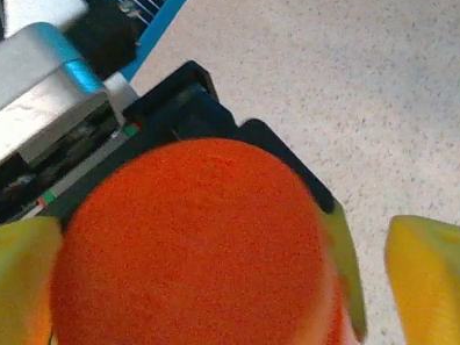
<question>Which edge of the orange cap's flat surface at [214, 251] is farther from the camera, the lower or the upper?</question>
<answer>the upper edge</answer>
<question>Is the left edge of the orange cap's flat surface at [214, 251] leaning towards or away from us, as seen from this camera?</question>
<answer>away from us</answer>
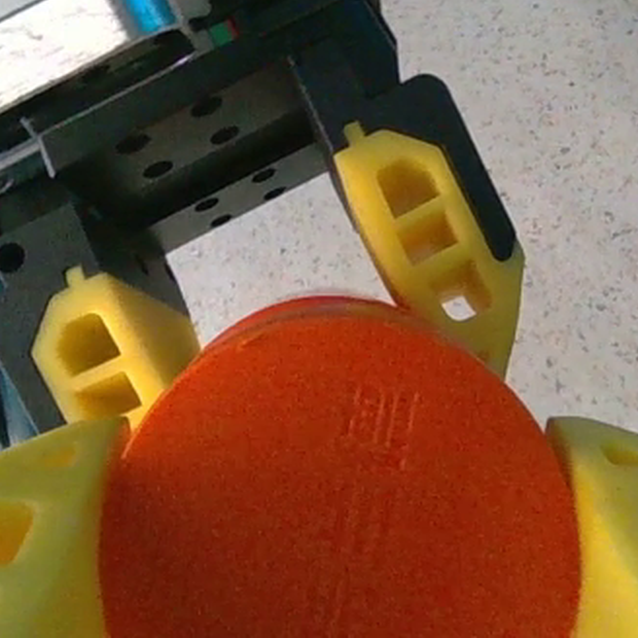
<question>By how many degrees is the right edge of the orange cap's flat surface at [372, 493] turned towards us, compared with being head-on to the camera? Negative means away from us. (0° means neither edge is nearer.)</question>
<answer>-6</answer>
